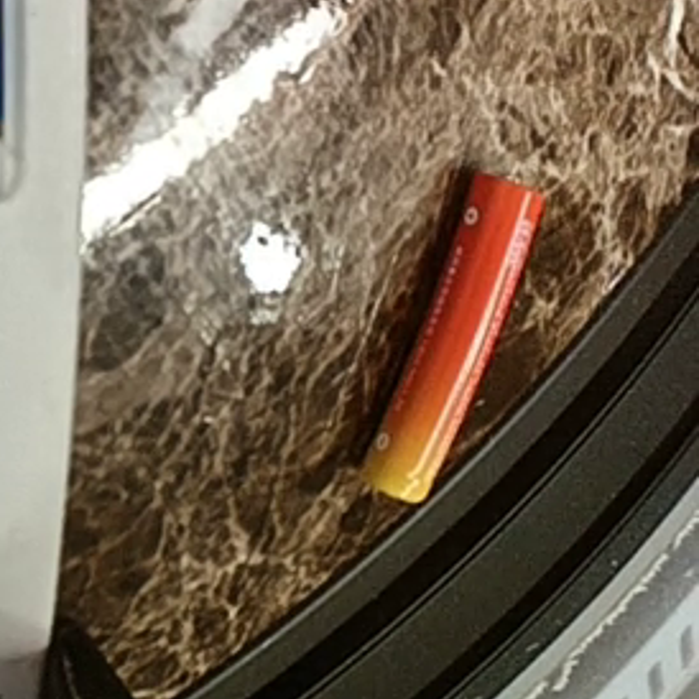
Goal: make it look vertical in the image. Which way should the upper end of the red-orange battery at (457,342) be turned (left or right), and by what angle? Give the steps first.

Ends: upper (513,183); lower (388,495)
Result: turn it 22 deg left

